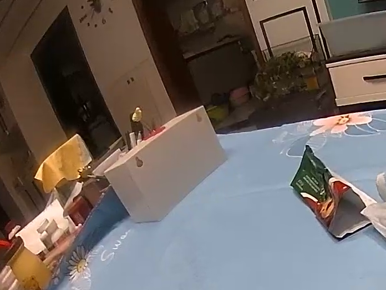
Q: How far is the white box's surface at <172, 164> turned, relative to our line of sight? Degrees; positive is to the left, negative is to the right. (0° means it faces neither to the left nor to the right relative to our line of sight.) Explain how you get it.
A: Normal (right, down, forward): (0.58, -0.14, -0.80)
Result: -32
